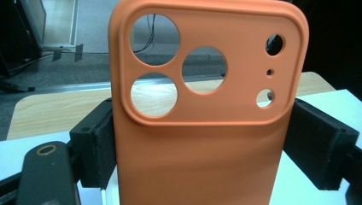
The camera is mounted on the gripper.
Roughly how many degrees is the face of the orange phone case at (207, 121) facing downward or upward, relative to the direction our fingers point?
0°
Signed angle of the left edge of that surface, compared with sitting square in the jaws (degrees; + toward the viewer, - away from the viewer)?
6
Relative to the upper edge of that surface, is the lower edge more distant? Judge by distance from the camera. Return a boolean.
true
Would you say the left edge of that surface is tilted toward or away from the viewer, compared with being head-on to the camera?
toward
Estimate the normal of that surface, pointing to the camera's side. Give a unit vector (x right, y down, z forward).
(0.10, 0.31, -0.95)
